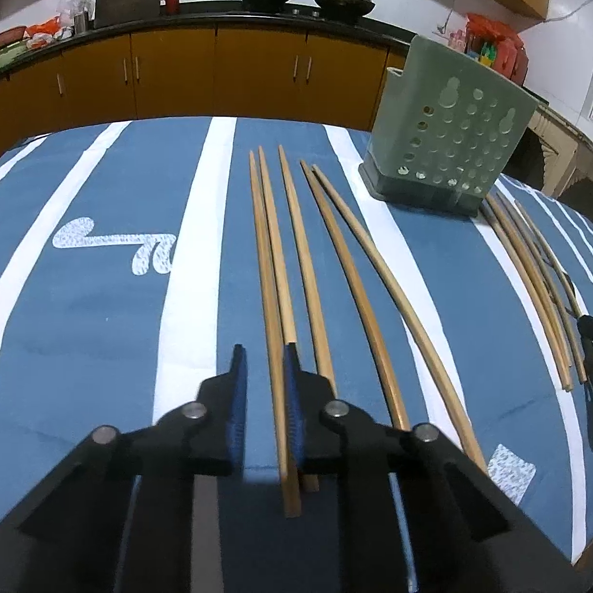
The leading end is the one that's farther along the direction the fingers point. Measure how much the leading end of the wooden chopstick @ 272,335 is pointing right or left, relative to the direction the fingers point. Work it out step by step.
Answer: Ends: upper 253,150; lower 291,517
Axis, lower to upper (right, down, forward): [-0.14, -0.81, 0.56]
Fingers: [-0.11, -0.31, 0.94]
Result: 5° left
